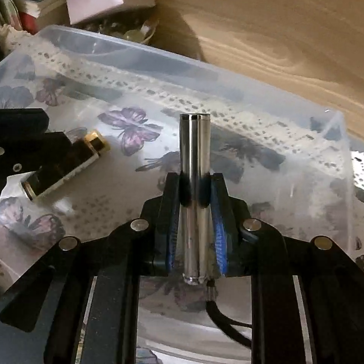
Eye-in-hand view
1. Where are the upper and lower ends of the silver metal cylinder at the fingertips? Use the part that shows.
[194, 114] and [197, 284]
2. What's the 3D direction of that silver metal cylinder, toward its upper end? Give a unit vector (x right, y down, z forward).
[-0.02, -0.97, -0.26]
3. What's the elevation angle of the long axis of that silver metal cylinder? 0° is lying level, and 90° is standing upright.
39°
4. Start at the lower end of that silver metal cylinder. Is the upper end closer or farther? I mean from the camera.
closer
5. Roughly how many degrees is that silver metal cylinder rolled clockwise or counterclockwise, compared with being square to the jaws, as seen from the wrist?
counterclockwise by 1°
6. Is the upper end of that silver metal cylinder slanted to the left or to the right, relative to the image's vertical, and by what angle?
to the left by 1°
